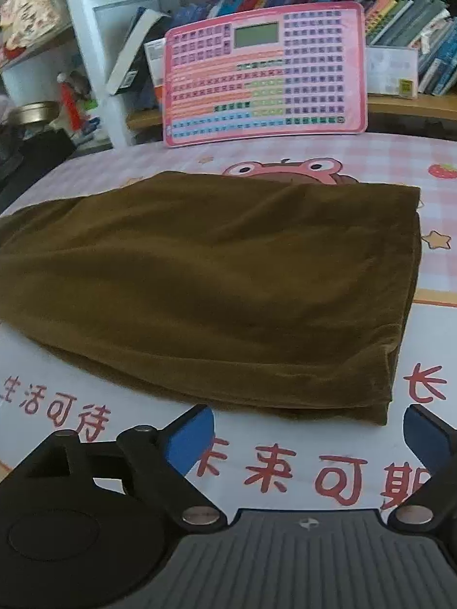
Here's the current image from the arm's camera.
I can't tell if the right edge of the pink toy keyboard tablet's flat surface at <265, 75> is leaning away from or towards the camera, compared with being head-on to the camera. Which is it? towards the camera
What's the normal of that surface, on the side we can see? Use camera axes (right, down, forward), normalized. (-0.38, 0.35, -0.86)
